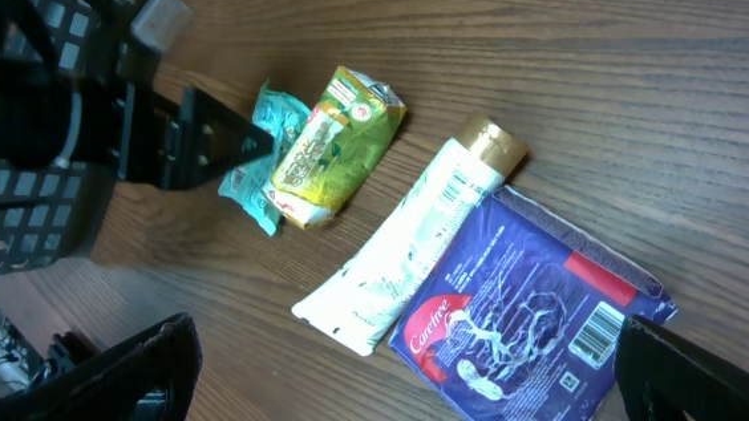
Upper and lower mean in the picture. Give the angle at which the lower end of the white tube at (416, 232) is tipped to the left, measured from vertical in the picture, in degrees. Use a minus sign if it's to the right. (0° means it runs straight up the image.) 39
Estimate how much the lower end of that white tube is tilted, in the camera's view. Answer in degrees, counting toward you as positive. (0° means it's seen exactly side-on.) -20
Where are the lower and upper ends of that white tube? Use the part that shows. (326, 343) and (501, 127)
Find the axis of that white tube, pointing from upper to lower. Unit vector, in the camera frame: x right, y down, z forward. (-0.57, 0.75, 0.33)
